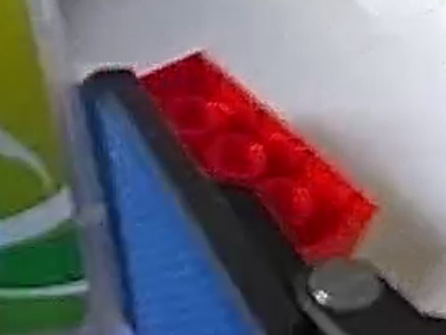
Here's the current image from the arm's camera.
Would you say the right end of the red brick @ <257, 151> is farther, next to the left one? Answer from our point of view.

No.

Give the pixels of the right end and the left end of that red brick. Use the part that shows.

<360, 244> and <151, 58>

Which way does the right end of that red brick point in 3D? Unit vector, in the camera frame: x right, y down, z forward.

x=0.68, y=0.62, z=-0.40

